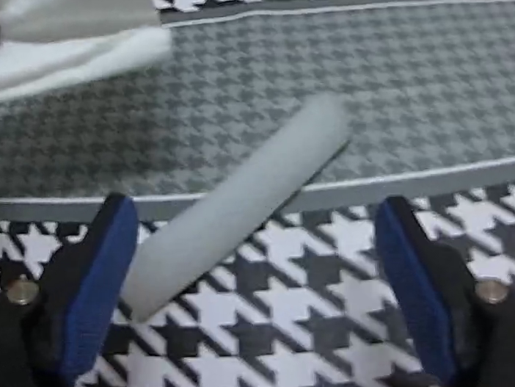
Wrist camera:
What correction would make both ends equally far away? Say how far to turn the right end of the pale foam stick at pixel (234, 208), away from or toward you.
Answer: Turn it toward me by 13°.
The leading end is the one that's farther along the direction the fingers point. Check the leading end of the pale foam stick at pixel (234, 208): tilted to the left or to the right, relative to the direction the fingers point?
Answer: Right.
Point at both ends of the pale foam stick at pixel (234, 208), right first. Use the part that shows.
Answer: (345, 104) and (120, 305)
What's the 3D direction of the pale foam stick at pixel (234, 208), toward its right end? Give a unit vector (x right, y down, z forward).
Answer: (0.71, -0.65, 0.26)
